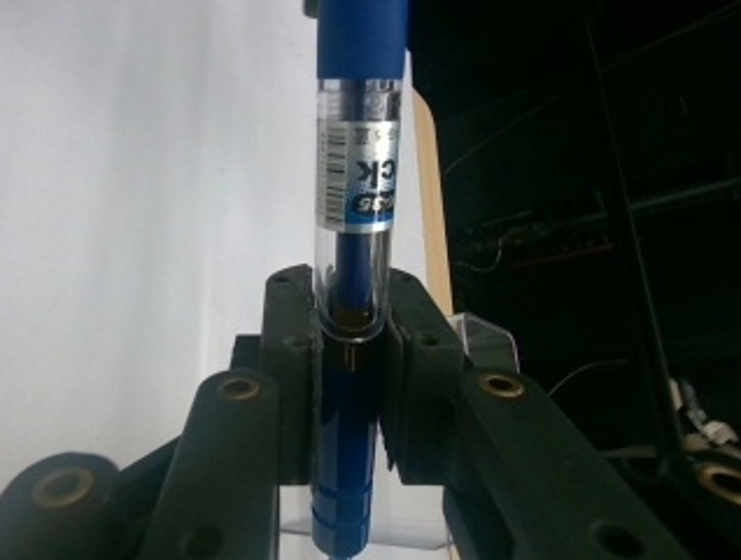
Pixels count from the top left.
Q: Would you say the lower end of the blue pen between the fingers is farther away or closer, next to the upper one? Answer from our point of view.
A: farther away
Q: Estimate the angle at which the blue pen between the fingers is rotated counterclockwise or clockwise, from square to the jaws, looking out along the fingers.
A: 0 deg
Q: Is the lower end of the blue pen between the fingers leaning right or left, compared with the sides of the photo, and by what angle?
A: 3 deg left
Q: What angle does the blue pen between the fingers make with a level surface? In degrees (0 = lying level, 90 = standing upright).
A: 23 deg
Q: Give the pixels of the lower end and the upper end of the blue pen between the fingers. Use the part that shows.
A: (340, 557) and (365, 0)
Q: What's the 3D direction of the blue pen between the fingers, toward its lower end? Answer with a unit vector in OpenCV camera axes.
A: x=-0.05, y=0.96, z=0.27
